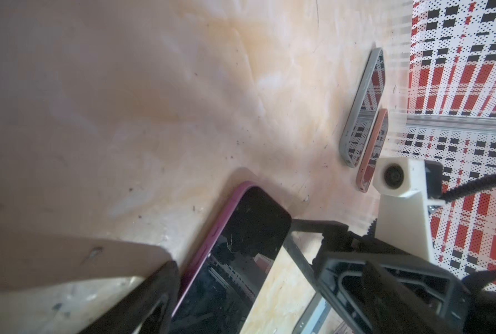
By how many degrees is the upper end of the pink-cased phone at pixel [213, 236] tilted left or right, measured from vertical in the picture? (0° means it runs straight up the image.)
Right by 30 deg.

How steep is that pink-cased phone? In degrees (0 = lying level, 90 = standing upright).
0 deg.

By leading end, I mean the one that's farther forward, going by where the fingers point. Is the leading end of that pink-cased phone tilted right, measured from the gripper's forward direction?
Yep.

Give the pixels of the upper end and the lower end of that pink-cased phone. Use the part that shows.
[247, 178] and [167, 313]

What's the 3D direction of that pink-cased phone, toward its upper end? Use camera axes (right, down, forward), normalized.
x=0.52, y=-0.82, z=0.24

